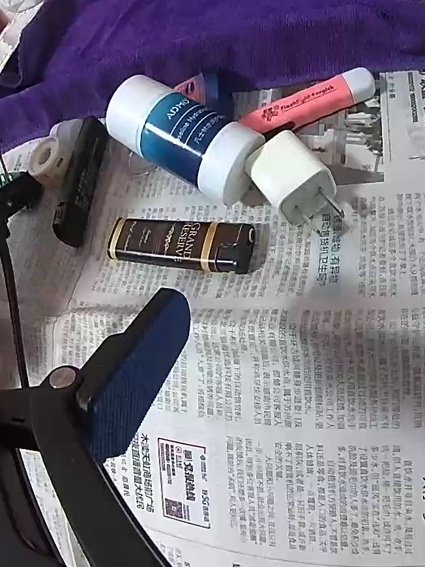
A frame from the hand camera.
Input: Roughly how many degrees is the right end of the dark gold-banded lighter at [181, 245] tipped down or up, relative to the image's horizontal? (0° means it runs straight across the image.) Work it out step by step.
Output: Ends: right [256, 250]; left [107, 239]
Result: 4 degrees down
